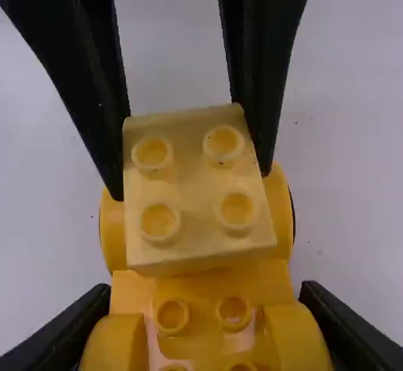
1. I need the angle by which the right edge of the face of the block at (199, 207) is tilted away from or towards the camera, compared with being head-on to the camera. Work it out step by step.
Normal (right, down, forward): x=-0.02, y=-0.25, z=-0.97
Result: towards by 1 deg
